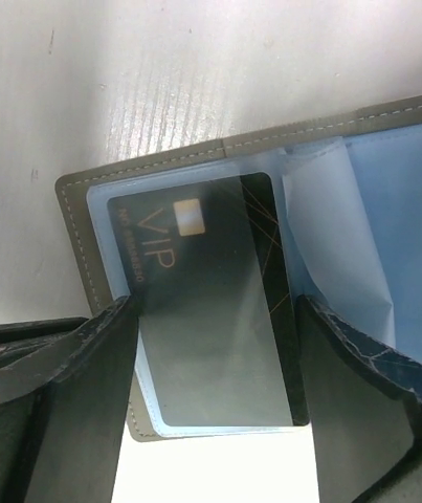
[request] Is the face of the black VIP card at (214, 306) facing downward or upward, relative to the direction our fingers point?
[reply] Up
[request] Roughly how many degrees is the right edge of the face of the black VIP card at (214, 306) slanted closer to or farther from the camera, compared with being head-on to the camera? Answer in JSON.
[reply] {"direction": "closer", "degrees": 12}
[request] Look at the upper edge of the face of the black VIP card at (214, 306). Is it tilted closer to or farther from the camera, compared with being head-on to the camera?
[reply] Closer
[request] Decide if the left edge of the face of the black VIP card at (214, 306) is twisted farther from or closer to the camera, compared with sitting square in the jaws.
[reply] Farther
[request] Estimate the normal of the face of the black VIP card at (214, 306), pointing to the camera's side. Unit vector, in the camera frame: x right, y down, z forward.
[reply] (-0.19, 0.27, -0.94)
